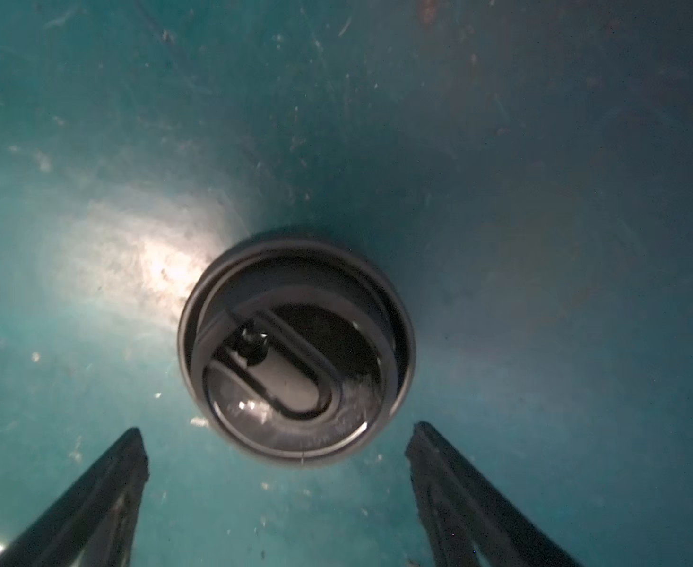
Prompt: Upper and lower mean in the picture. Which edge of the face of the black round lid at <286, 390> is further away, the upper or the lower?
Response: lower

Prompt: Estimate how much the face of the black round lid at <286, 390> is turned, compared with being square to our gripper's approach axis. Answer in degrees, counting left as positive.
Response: 0

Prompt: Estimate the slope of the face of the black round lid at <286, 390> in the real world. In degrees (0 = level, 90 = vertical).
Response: 5°

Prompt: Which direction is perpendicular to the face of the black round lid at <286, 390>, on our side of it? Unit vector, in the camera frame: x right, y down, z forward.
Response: x=0.23, y=0.31, z=-0.92

